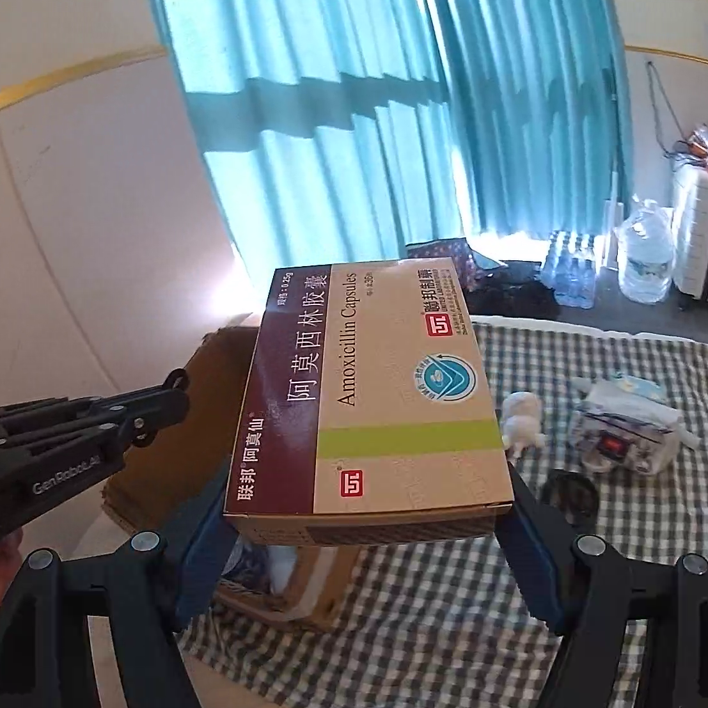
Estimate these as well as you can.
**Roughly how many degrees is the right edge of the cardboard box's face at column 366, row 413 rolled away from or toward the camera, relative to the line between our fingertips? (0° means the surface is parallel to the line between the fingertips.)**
3 degrees toward the camera

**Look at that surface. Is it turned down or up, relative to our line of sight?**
up

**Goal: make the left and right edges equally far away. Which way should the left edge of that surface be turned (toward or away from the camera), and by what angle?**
turn it 4 degrees toward the camera

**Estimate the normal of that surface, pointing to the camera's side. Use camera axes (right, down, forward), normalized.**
(-0.08, -0.66, -0.75)

